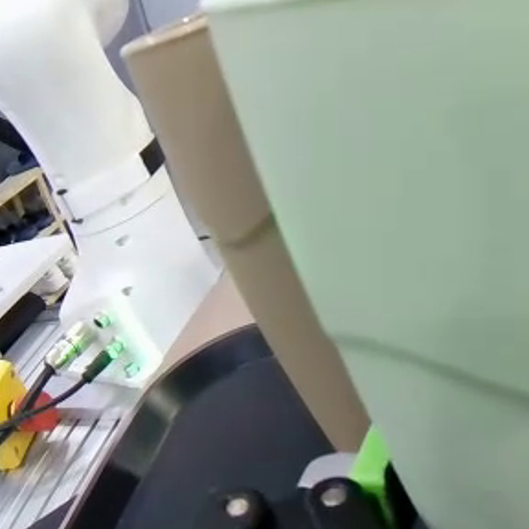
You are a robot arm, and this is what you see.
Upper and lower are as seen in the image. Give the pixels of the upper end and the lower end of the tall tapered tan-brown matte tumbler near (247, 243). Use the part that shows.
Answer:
(158, 29) and (357, 447)
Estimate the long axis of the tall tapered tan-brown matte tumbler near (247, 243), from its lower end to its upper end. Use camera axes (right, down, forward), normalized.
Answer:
(-0.38, -0.77, -0.51)
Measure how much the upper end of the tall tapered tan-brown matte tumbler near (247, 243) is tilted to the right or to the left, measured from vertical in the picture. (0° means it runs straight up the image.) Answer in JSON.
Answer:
{"direction": "left", "degrees": 25}
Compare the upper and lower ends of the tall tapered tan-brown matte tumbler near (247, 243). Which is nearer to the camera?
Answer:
Upper.
